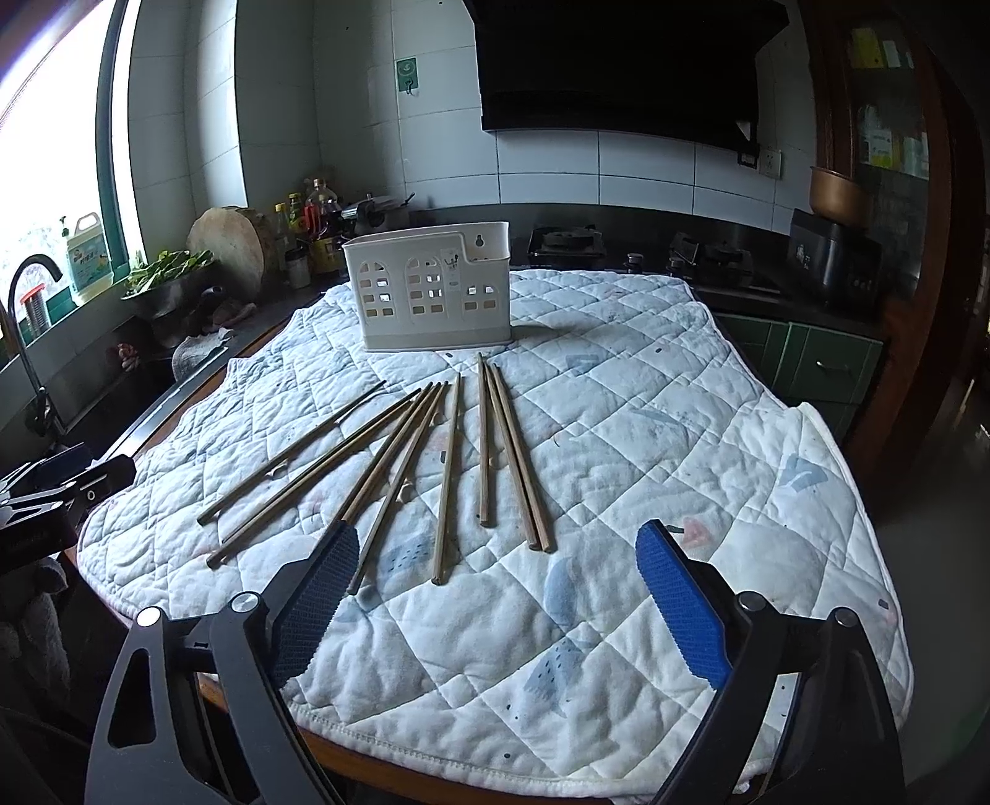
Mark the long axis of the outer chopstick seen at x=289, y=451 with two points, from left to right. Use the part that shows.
x=198, y=523 and x=385, y=383

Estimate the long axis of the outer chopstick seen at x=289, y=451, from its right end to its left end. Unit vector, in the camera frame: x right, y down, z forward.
(-0.57, 0.50, -0.66)

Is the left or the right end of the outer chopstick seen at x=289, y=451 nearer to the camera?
the left end

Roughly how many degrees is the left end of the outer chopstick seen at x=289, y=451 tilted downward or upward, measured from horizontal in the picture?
37 deg downward

